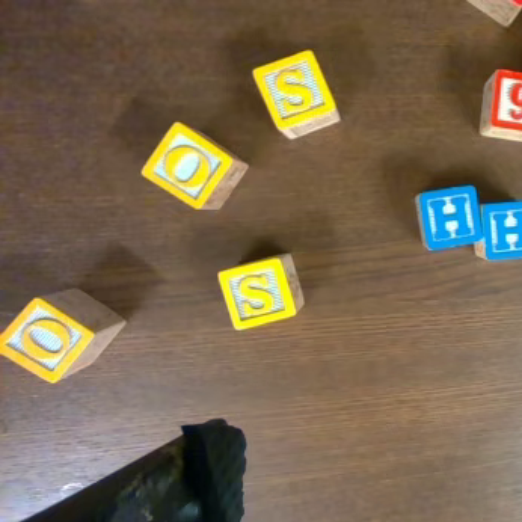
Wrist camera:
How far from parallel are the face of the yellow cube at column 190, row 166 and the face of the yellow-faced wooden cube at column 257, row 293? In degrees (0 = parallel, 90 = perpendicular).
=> 0 degrees
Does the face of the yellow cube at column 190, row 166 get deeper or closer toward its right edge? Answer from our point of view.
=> Closer
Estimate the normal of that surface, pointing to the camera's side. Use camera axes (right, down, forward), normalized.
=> x=-0.21, y=0.09, z=-0.97
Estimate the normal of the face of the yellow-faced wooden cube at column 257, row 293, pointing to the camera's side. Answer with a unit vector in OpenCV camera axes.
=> x=-0.21, y=0.09, z=-0.97
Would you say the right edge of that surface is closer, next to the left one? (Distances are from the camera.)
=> Yep
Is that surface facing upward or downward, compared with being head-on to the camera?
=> Down
